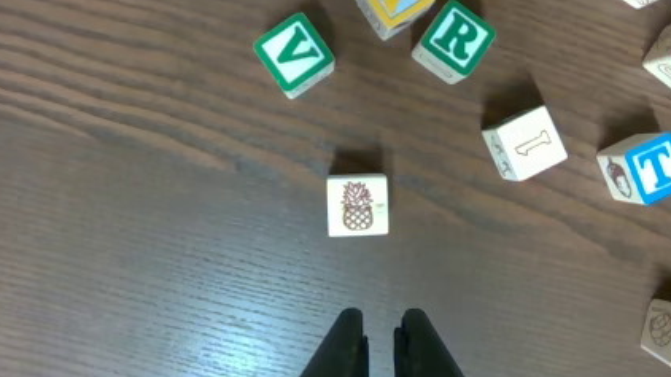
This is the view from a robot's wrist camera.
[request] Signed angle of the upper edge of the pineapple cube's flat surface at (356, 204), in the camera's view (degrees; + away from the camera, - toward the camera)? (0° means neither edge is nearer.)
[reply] -6
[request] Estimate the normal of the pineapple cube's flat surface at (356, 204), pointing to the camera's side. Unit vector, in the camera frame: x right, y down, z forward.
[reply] [-0.01, 0.08, -1.00]
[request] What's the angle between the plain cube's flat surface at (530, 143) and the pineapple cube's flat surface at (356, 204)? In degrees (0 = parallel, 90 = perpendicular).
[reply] 1°
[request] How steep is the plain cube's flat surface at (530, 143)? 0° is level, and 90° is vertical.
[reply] 2°
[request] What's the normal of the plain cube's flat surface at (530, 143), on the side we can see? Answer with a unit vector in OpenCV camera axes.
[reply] [-0.03, 0.08, -1.00]
